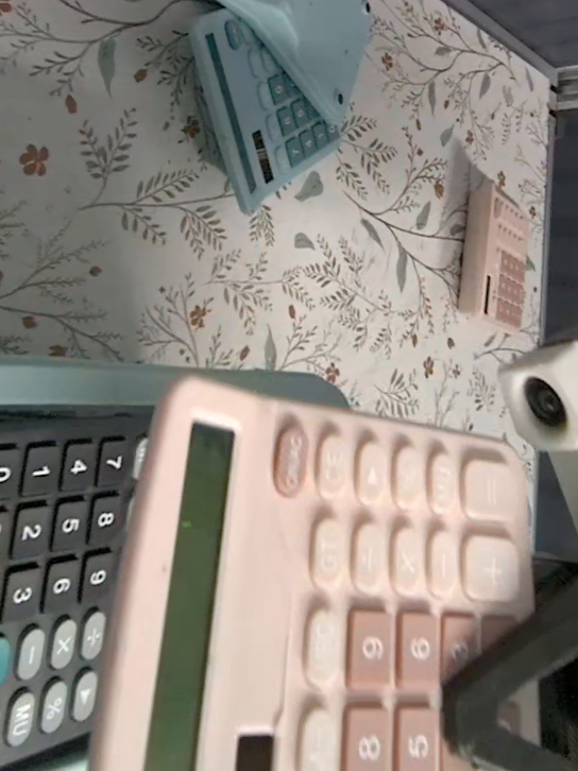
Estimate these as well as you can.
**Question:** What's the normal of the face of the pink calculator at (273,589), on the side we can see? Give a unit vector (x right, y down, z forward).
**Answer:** x=0.50, y=-0.03, z=-0.87

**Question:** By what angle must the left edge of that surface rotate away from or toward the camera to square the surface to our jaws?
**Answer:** turn it away from the camera by 31°

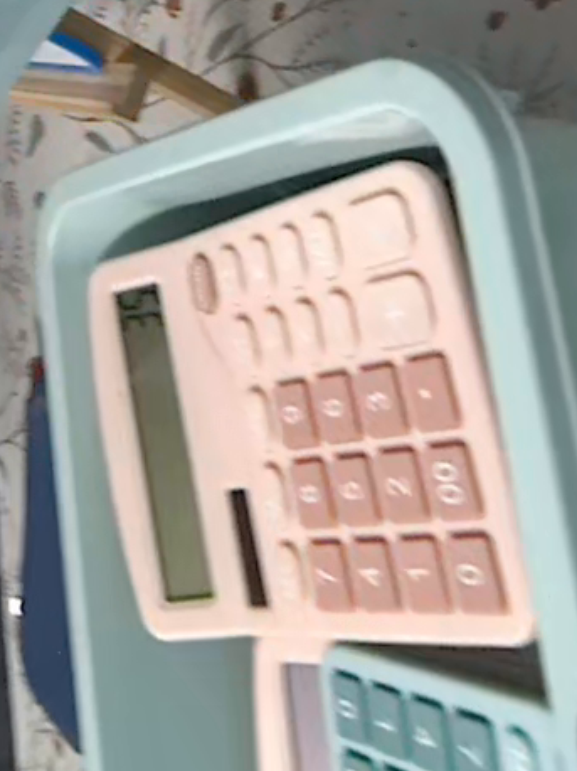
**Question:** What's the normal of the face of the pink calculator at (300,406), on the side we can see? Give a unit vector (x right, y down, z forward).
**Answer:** x=-0.69, y=0.12, z=-0.72

